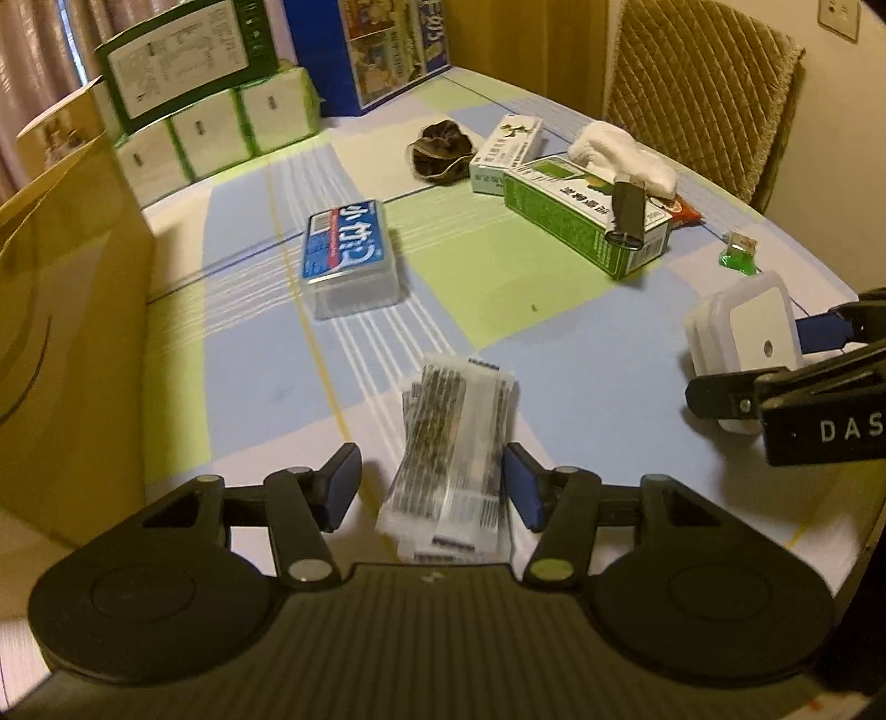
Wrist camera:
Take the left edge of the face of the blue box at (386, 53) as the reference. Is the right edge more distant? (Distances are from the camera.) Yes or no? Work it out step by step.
Normal (right, down, forward): (0.89, 0.30, -0.35)
Result: yes

